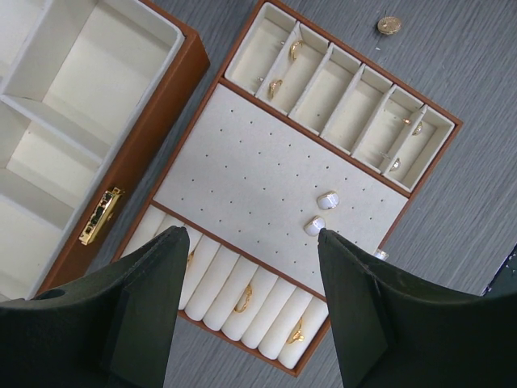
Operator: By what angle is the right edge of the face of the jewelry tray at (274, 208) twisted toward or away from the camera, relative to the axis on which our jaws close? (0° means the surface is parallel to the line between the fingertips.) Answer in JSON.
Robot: {"direction": "none", "degrees": 0}
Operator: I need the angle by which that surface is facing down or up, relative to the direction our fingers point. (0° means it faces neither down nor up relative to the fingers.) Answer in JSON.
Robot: {"direction": "up", "degrees": 43}
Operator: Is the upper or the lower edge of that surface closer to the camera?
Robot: Upper
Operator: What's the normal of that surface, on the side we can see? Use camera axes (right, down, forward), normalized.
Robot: x=0.02, y=0.12, z=-0.99
